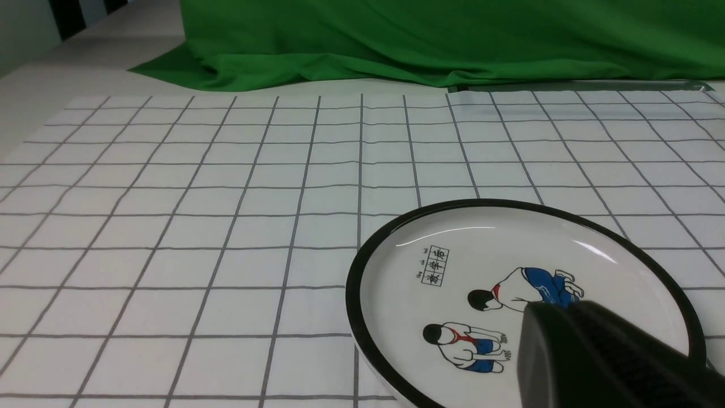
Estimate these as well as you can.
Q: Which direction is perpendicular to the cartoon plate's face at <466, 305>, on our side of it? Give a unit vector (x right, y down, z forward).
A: [-0.02, -0.82, -0.58]
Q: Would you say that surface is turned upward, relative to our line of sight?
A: yes
